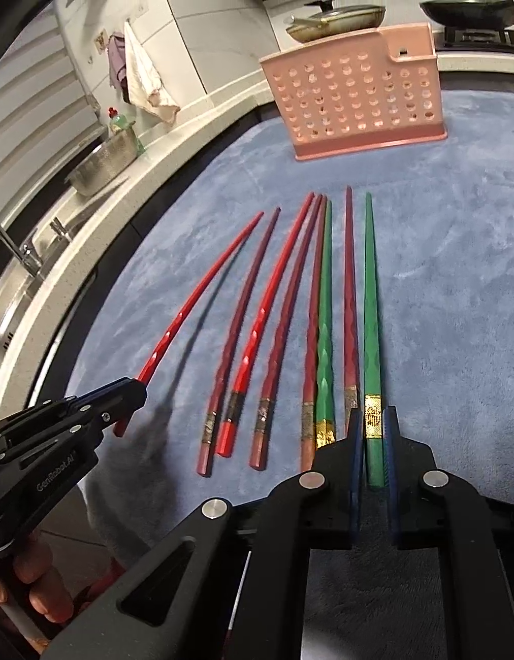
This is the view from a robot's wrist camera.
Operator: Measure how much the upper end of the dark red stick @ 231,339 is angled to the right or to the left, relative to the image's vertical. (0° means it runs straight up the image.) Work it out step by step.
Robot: Ends: upper 279,208; lower 201,475
Result: Right by 16°.
